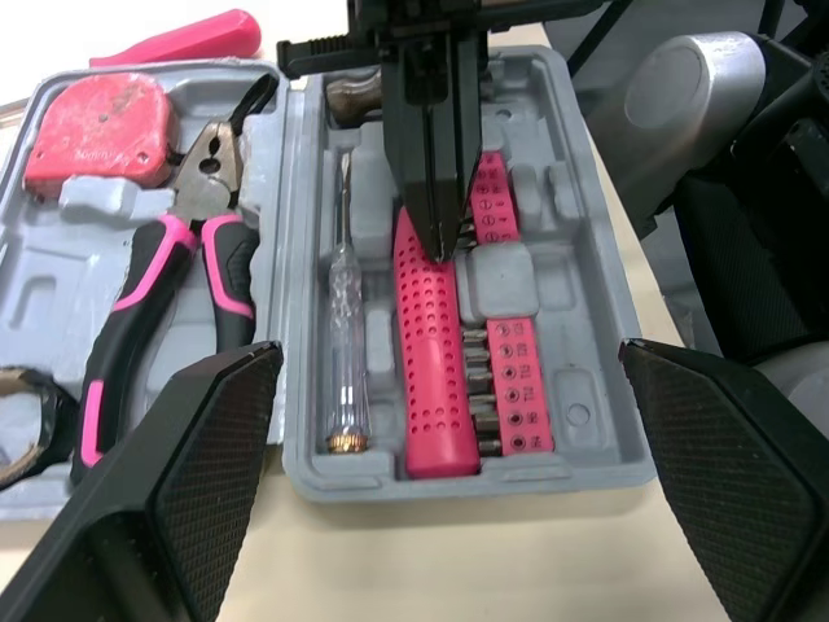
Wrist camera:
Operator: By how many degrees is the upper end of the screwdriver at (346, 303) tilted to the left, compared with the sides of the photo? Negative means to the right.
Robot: 2
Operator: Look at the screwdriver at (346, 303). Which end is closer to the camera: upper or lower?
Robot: The lower end.
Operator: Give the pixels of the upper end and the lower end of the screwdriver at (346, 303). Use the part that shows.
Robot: (341, 152) and (352, 452)
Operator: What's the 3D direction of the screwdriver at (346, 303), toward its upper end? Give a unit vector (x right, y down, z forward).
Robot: (-0.09, -0.88, 0.46)
